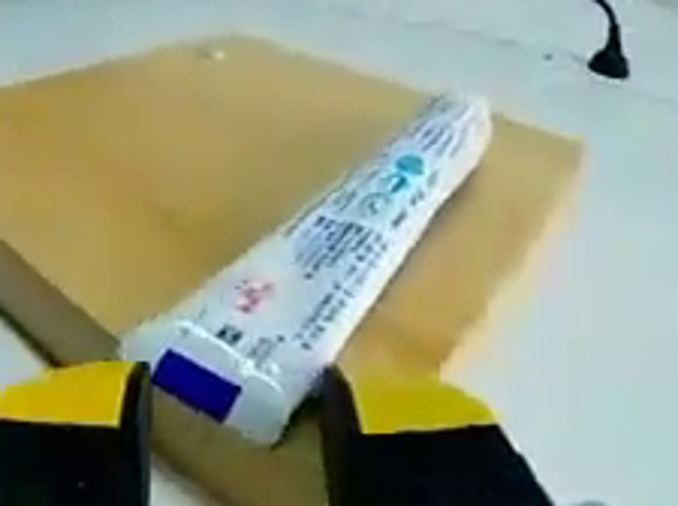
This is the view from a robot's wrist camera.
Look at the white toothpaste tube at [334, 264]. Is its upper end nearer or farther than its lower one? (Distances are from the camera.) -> farther
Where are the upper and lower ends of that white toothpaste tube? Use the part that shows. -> [482, 102] and [176, 415]
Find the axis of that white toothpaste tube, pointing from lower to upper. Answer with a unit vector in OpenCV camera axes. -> (0.46, -0.47, 0.75)
